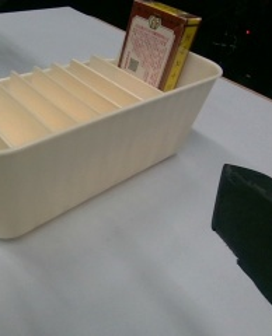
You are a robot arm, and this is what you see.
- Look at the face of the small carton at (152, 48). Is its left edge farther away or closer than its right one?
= Farther away.
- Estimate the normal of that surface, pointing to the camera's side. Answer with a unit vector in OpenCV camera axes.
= x=-0.68, y=0.29, z=-0.68
